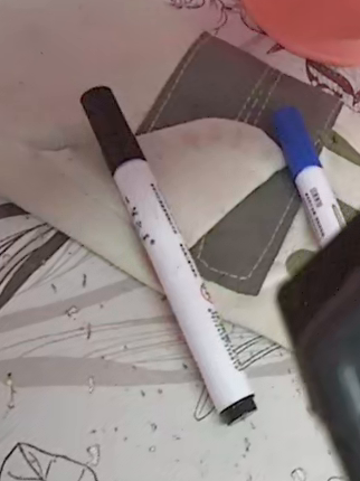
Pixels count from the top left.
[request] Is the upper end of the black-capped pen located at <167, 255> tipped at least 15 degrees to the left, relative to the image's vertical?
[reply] Yes
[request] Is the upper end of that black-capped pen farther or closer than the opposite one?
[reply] Farther
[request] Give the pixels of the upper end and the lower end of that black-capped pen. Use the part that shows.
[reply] <93, 87> and <238, 418>
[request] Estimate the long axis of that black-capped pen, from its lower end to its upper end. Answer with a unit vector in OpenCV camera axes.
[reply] x=-0.39, y=-0.86, z=0.34
